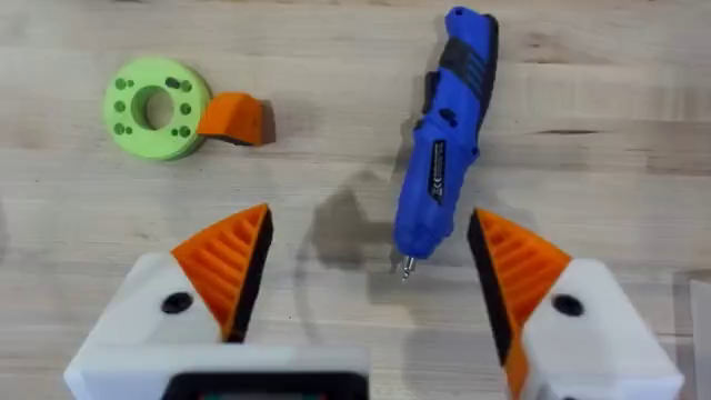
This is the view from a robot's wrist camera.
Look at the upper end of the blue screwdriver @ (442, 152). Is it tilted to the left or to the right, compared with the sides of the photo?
right
